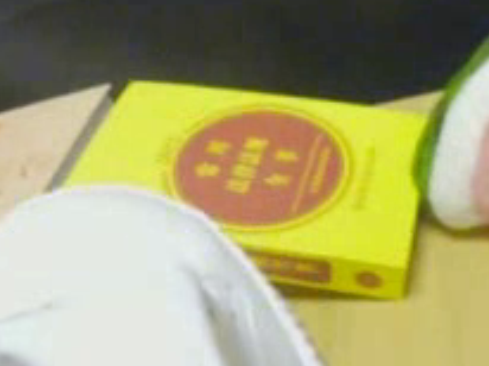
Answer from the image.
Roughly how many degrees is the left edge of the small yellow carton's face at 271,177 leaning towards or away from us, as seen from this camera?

Away by 3 degrees.

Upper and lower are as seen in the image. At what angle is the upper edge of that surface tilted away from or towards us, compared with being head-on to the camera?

Away by 44 degrees.

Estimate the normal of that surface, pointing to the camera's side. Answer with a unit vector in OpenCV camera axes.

(-0.07, -0.69, -0.72)

